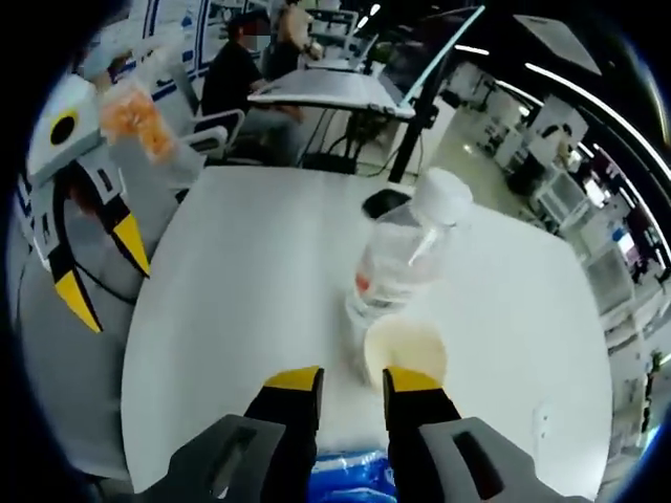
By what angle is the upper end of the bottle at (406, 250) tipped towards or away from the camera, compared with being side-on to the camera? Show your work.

Ends: upper (454, 175); lower (354, 322)
Axis, lower to upper (right, down, forward): (0.29, -0.70, -0.65)
Result: 38 deg towards the camera.

